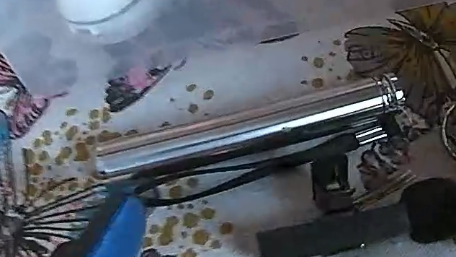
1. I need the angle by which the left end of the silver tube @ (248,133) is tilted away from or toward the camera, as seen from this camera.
Toward by 4°.
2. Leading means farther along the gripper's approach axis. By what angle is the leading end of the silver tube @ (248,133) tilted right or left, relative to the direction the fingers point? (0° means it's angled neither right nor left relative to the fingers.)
Right by 75°.
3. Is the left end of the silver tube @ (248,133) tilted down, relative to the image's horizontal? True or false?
True.
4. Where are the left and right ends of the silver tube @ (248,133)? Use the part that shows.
(92,167) and (404,94)
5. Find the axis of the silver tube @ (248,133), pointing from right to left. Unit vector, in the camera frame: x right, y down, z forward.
(-0.97, 0.22, -0.01)
